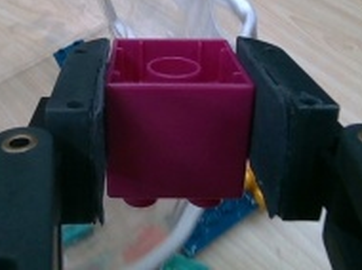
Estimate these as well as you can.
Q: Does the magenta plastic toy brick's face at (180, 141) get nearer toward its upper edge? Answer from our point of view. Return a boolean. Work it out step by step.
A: Normal (right, down, forward): [0.08, 0.46, -0.88]
Result: True
